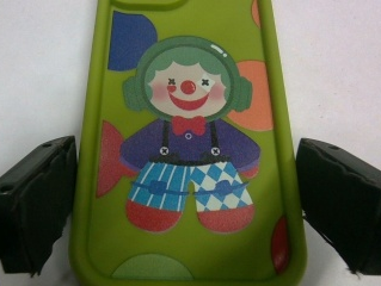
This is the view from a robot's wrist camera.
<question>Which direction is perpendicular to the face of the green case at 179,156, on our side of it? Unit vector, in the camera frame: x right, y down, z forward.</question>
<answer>(0.12, -0.30, -0.95)</answer>
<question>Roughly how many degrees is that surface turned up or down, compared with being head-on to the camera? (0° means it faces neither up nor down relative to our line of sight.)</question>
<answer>14 degrees up</answer>
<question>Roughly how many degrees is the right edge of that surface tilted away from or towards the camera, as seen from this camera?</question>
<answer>5 degrees away</answer>
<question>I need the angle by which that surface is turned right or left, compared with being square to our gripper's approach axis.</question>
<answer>1 degree right</answer>
